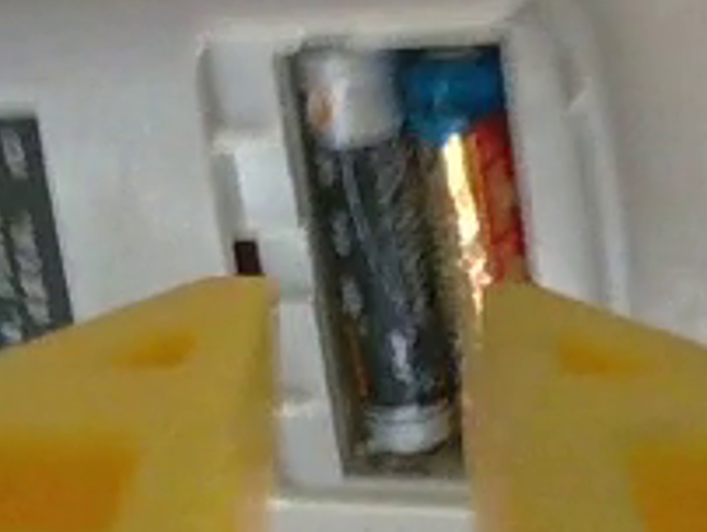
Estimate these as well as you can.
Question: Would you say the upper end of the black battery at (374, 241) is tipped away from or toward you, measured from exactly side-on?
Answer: Toward me.

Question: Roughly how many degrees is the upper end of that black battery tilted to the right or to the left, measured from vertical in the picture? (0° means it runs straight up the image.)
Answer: 11 deg to the left.

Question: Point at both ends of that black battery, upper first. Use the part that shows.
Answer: (336, 41) and (416, 455)

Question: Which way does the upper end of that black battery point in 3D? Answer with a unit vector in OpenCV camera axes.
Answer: x=-0.18, y=-0.89, z=-0.42

